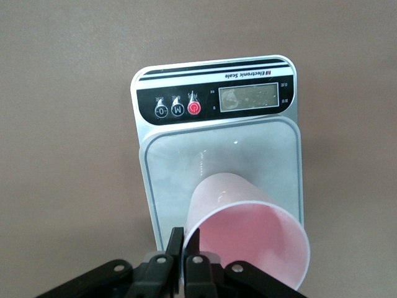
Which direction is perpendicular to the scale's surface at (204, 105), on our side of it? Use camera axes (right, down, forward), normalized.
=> x=0.06, y=0.21, z=-0.98
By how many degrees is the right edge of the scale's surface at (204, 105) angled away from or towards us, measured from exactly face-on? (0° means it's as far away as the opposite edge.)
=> Away from us by 5 deg.
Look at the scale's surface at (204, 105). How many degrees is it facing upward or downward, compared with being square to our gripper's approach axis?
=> Downward by 8 deg.
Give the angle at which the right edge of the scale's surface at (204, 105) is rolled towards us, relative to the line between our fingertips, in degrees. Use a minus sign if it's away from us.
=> -4
